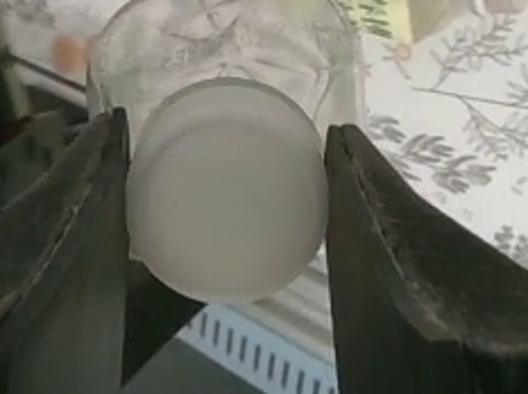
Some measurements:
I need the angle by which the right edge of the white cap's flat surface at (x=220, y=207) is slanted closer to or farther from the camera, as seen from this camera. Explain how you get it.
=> Normal (right, down, forward): [0.05, 0.30, -0.95]
Result: 0°
